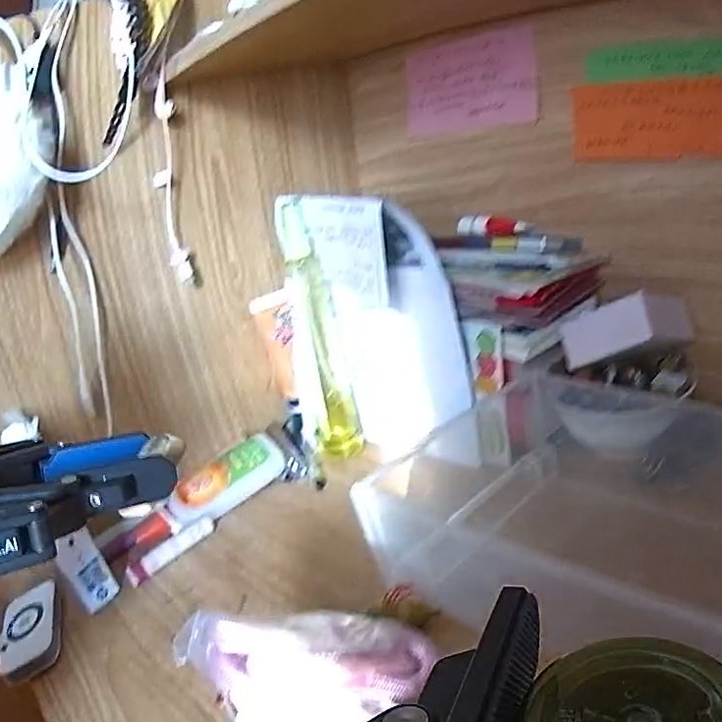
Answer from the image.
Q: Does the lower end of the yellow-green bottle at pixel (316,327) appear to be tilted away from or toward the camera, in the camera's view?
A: away
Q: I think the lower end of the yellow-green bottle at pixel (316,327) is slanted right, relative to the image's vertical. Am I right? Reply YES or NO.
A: YES
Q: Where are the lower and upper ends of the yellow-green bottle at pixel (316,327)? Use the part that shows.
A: (351,456) and (290,196)
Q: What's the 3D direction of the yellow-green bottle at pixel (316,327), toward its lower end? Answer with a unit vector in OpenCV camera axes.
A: (0.24, 0.93, 0.28)
